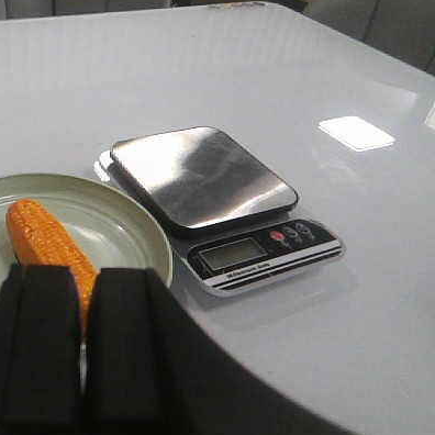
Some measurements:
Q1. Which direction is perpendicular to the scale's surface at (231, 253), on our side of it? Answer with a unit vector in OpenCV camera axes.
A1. x=0.29, y=-0.70, z=-0.65

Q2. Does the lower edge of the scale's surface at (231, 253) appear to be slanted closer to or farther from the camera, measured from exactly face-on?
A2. closer to the camera

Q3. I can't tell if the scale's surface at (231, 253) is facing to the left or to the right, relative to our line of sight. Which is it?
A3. to the right

